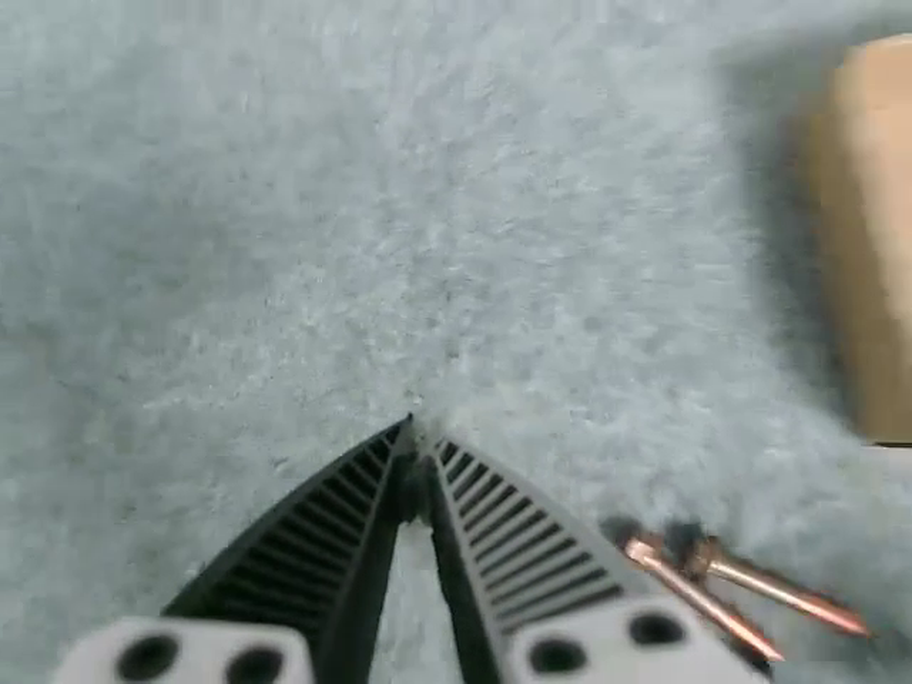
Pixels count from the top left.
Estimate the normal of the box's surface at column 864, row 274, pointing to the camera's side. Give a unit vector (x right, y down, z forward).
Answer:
(-0.98, 0.16, 0.15)
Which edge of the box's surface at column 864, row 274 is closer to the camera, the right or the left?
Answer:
right
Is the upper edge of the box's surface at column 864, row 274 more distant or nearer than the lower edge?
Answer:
nearer
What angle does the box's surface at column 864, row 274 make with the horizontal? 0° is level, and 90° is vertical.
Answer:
88°
